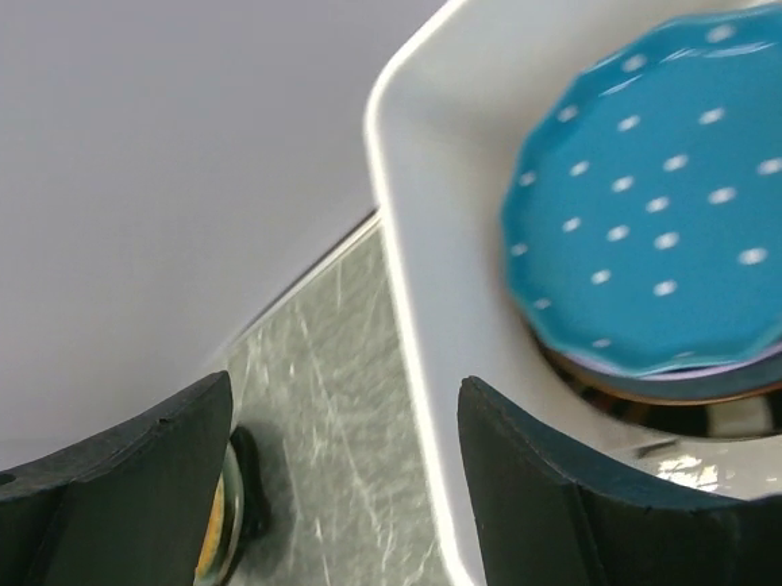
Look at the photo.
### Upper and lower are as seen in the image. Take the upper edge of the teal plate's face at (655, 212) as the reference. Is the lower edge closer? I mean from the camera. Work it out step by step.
Normal (right, down, forward): [-0.70, -0.20, -0.69]
Result: yes

